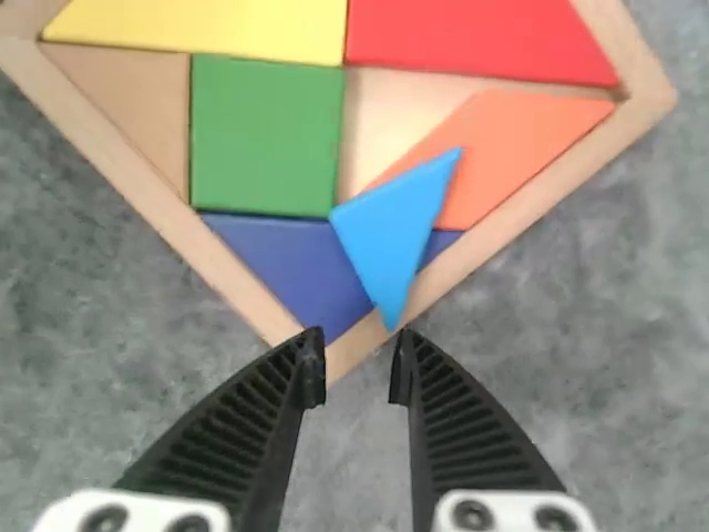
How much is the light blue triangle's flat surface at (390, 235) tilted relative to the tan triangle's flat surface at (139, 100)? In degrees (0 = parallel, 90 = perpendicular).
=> 4°
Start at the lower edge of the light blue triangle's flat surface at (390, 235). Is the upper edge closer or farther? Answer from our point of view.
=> closer
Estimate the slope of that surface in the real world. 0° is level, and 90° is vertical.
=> 4°
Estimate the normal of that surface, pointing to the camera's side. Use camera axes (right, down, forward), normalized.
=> x=-0.04, y=0.26, z=-0.97
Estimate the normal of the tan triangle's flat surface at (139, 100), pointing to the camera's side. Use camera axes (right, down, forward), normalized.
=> x=0.02, y=0.27, z=-0.96
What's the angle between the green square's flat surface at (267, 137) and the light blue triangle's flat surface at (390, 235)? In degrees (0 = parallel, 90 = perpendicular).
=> 5°
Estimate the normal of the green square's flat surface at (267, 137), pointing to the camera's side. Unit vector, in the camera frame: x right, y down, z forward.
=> x=0.04, y=0.26, z=-0.96
